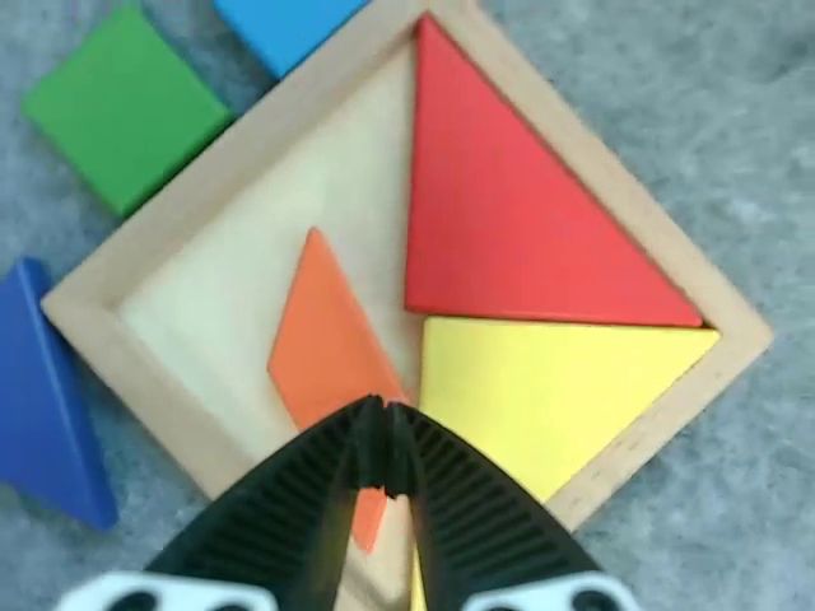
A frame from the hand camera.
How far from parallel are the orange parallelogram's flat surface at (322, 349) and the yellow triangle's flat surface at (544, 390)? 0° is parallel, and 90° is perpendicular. 4°
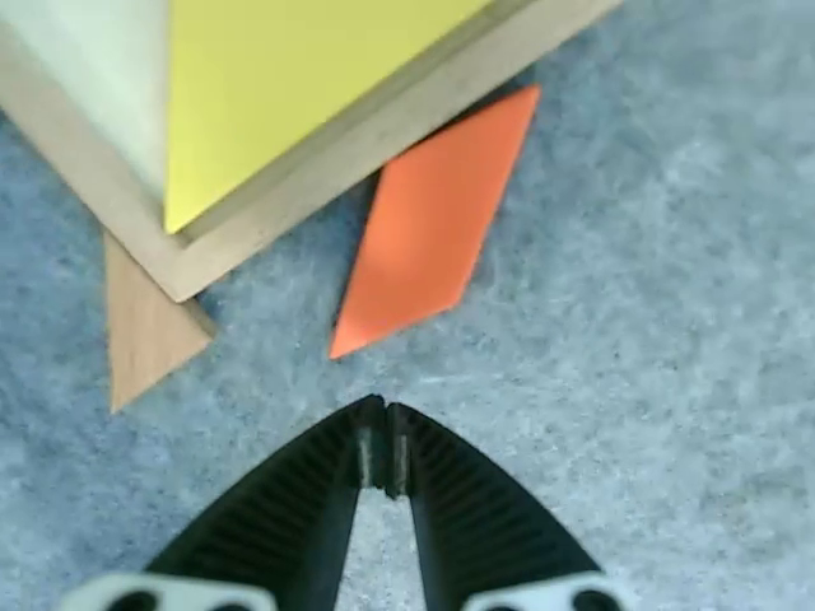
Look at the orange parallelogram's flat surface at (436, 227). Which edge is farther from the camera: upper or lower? The lower edge
